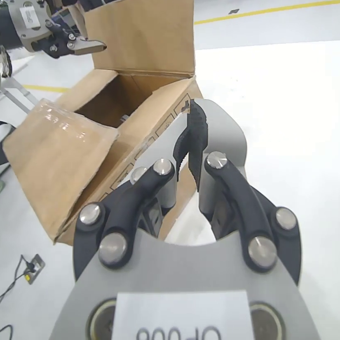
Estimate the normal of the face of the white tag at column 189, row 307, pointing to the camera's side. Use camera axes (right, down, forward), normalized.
(-0.07, -0.58, -0.81)

